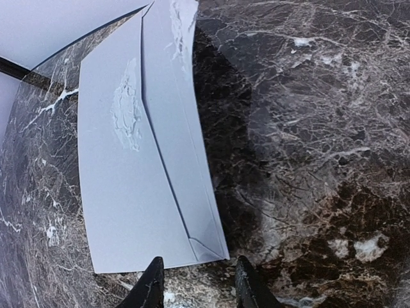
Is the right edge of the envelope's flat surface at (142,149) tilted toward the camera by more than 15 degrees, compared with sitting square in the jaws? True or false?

true

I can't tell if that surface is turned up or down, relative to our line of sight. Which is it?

up

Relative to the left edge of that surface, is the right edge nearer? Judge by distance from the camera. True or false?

true

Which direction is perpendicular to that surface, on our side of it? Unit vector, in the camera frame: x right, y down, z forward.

[-0.45, -0.18, -0.87]

